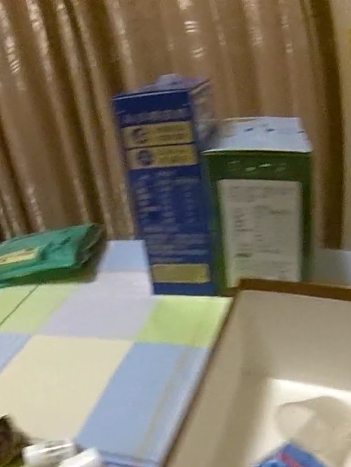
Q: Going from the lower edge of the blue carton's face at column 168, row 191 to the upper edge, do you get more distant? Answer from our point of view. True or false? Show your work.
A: Normal (right, down, forward): x=-0.19, y=0.41, z=-0.89
Result: False.
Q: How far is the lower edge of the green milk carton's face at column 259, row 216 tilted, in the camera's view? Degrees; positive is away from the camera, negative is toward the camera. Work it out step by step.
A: Normal (right, down, forward): x=-0.21, y=0.41, z=-0.89
Result: 21
